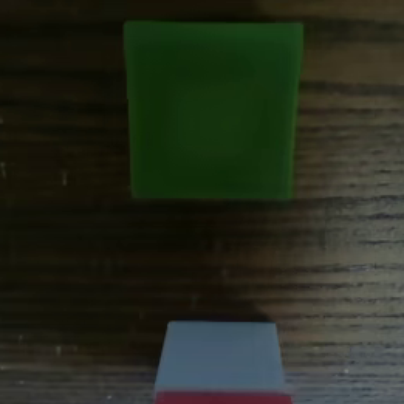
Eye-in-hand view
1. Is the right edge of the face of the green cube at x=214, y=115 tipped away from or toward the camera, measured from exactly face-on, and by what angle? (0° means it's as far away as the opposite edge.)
0 deg.
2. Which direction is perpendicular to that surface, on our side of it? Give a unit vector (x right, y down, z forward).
[-0.02, 0.28, -0.96]
